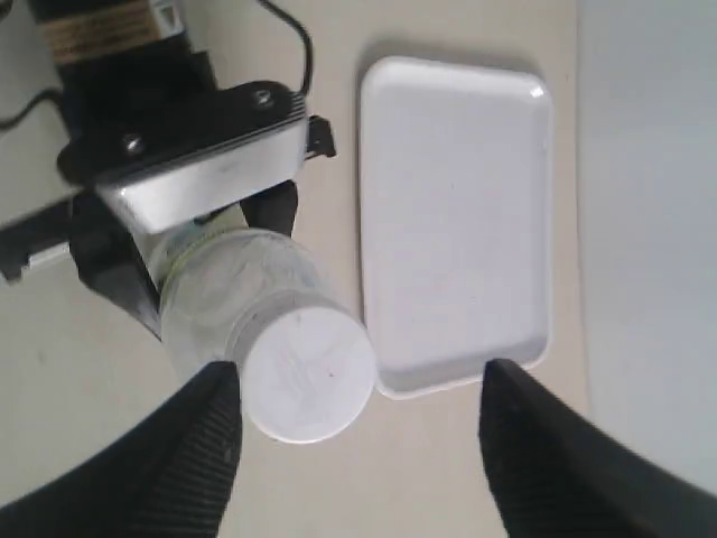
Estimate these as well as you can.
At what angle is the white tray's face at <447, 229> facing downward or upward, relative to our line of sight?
2° downward
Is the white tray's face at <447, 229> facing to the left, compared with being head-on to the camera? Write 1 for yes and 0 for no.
0
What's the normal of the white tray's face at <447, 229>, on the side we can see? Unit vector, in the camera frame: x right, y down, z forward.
[0.49, 0.09, -0.87]
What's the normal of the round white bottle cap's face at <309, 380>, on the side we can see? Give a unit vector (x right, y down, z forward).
[0.45, 0.04, -0.89]
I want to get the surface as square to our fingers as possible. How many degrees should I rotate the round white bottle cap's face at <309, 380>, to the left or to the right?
Turn it 27° to the left
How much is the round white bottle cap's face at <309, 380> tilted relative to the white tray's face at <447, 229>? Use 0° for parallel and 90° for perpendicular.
4°
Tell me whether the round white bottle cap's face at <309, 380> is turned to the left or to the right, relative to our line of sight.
To the right
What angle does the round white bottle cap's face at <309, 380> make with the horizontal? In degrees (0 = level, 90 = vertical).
4°
